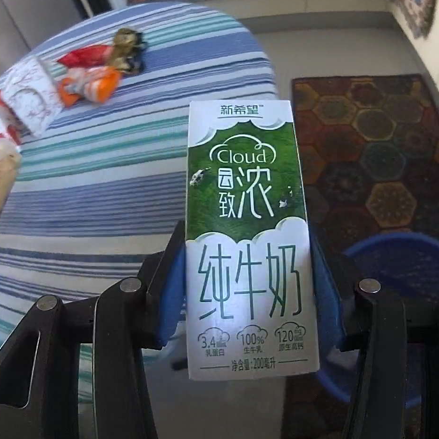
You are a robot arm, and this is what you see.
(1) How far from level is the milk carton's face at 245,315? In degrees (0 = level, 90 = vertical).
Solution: 17°
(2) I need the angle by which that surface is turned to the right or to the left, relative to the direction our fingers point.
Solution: 6° right
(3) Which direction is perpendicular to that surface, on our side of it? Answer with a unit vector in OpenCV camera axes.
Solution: (0.00, -0.24, -0.97)
